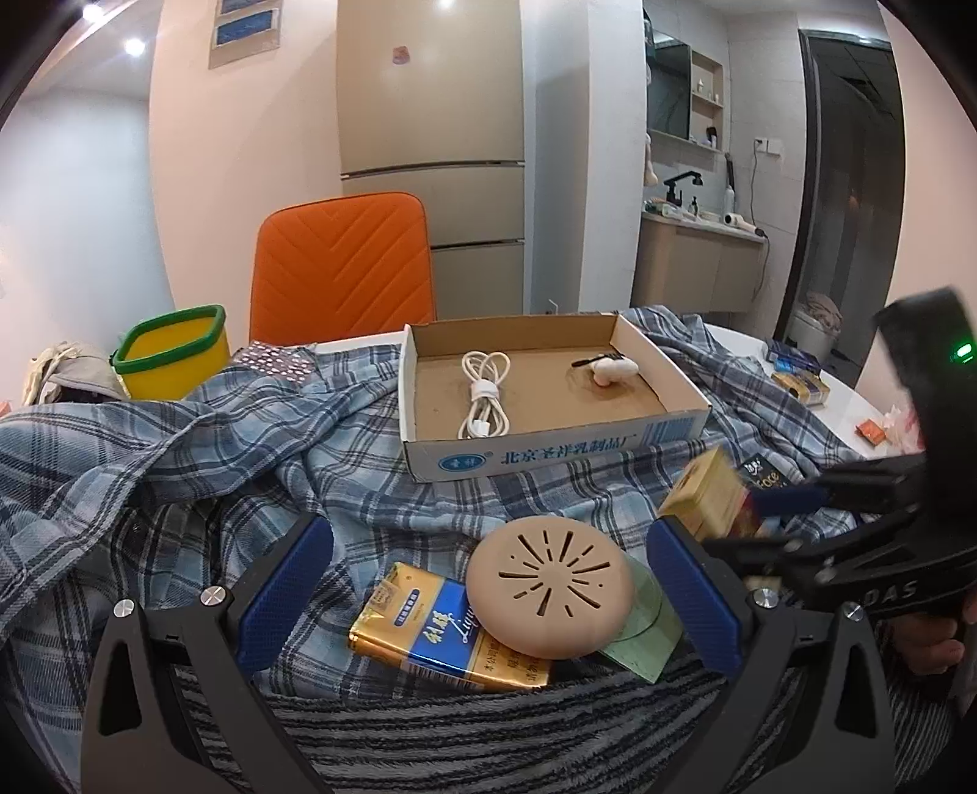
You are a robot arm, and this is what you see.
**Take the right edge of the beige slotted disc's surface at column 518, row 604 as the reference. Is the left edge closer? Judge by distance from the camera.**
yes

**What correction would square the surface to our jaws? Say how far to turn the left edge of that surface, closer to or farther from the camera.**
turn it 5 degrees farther from the camera

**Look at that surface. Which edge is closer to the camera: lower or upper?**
lower

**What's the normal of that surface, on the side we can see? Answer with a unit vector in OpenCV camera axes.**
x=0.10, y=-0.89, z=-0.45

